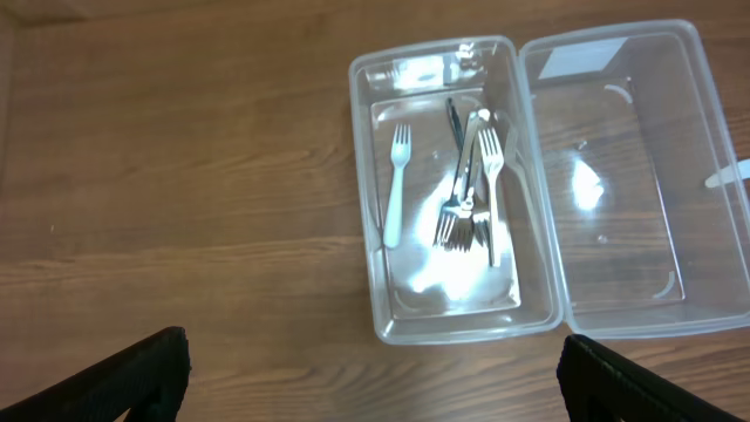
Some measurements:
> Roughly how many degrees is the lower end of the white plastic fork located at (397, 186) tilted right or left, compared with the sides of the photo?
Left by 6°
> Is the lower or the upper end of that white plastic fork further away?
Upper
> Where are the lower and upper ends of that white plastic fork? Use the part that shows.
(390, 248) and (404, 124)
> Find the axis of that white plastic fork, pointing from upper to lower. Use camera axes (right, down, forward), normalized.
x=-0.12, y=0.98, z=-0.18
